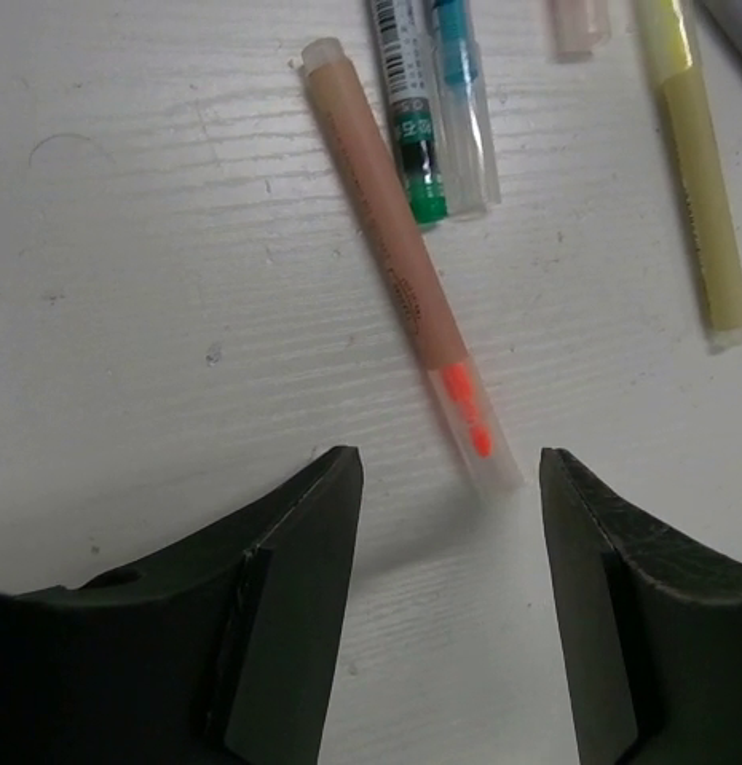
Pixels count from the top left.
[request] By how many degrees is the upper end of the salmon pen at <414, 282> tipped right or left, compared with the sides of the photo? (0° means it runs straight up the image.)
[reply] 23° left.
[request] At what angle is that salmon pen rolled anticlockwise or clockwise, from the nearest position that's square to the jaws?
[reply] 27° anticlockwise.
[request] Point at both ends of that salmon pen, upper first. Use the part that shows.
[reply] <313, 42> and <502, 493>
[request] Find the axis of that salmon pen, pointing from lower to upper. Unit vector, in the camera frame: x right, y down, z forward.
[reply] (-0.40, -0.91, -0.13)
